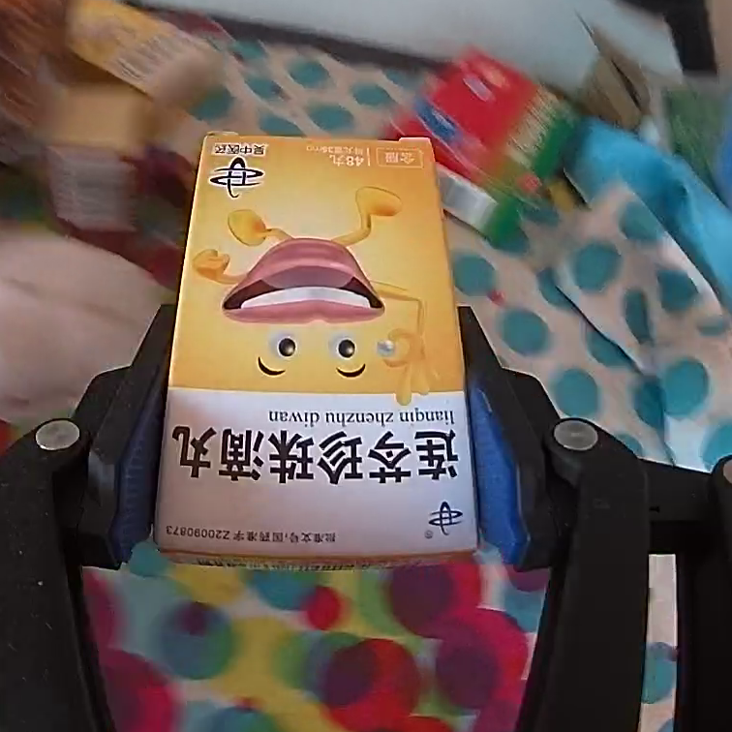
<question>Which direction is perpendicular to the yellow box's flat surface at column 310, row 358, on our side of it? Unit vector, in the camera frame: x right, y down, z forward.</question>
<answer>[0.11, -0.35, -0.93]</answer>
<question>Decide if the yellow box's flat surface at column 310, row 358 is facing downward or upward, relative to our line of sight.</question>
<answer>Up</answer>
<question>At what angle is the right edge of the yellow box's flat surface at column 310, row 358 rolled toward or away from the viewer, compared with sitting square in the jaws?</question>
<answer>1 degree away</answer>
